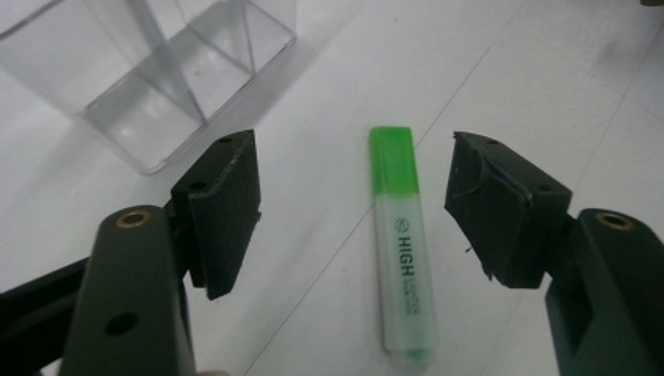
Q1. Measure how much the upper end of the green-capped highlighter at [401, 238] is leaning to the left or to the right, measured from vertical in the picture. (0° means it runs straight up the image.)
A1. Left by 6 degrees.

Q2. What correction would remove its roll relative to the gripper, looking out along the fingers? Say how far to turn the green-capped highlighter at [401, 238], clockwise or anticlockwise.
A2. Turn it clockwise by 3 degrees.

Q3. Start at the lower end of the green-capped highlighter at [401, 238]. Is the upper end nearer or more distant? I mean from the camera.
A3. More distant.

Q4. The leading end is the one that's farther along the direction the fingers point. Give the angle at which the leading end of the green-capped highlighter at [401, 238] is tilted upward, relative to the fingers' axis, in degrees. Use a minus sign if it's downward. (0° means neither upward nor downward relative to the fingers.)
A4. 55

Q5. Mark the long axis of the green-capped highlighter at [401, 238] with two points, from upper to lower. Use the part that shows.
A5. [390, 125] and [414, 364]

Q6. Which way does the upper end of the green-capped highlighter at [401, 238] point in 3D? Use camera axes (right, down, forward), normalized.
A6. x=-0.04, y=-0.95, z=0.30

